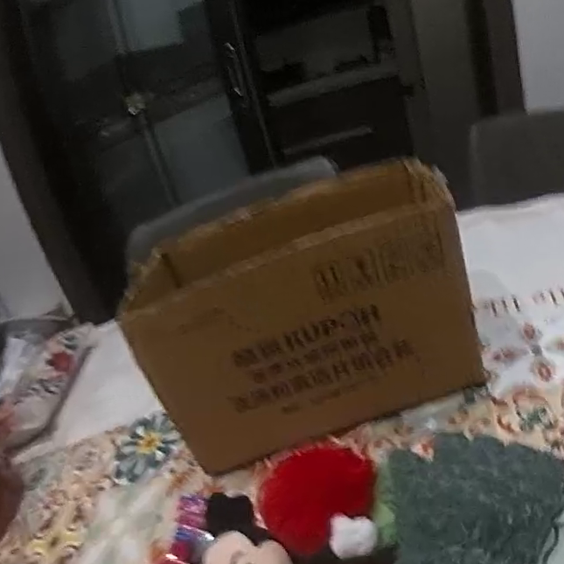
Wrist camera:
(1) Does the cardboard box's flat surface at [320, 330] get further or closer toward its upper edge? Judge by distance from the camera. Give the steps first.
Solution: Normal (right, down, forward): [-0.02, 0.41, -0.91]
Result: closer
